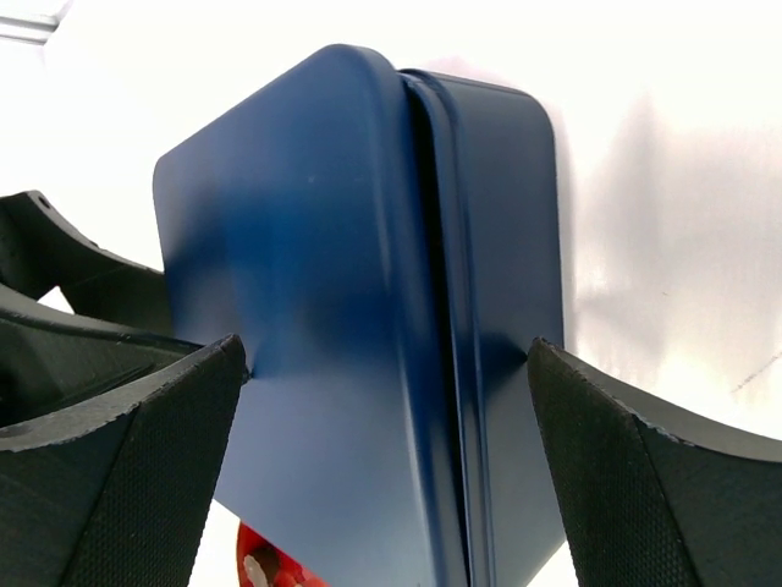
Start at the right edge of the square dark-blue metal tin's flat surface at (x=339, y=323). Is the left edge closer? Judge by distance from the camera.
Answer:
nope
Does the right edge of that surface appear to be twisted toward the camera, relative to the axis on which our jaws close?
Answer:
yep
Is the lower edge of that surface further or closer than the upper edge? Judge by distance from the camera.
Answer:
further
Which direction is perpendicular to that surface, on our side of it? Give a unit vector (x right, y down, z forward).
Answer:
[-0.70, 0.17, -0.69]
